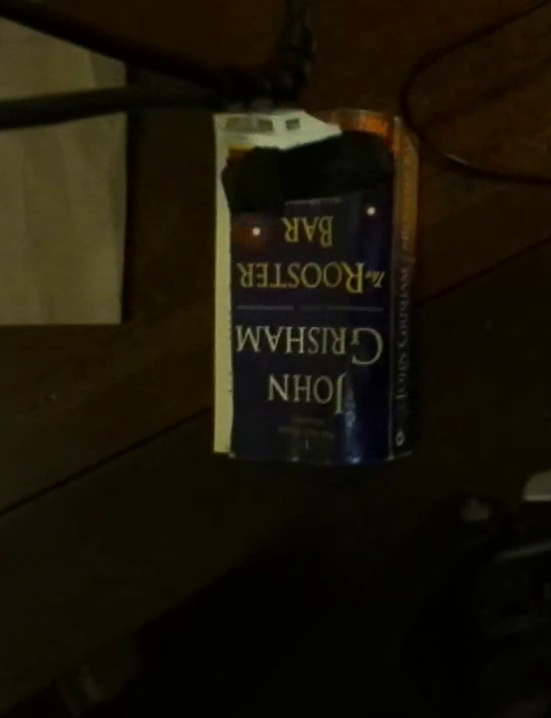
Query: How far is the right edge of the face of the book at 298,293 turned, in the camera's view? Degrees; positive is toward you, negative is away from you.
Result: 38
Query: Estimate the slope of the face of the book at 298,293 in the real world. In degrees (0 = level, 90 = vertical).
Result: 12 degrees.
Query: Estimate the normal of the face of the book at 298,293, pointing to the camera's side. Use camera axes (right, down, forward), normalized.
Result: x=-0.63, y=0.02, z=-0.78
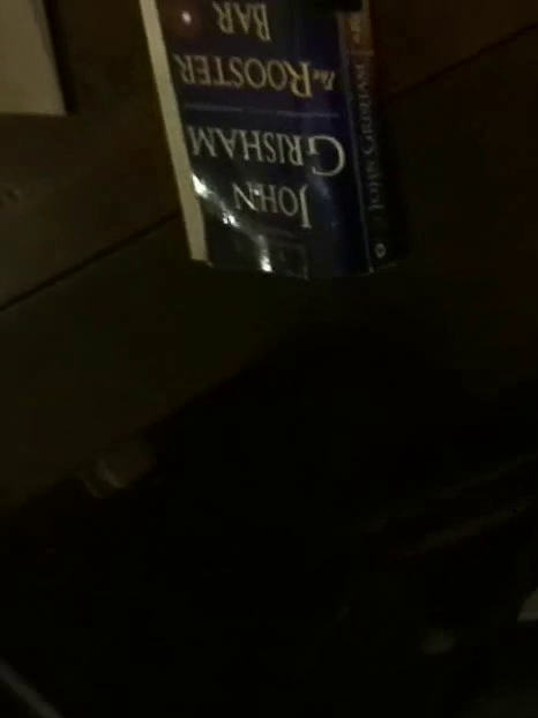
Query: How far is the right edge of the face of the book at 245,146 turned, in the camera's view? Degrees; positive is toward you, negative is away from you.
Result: 45
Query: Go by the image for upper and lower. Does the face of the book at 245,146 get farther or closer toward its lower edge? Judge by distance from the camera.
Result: Farther.
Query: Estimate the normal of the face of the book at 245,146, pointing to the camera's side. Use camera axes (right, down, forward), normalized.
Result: x=-0.68, y=0.30, z=-0.67
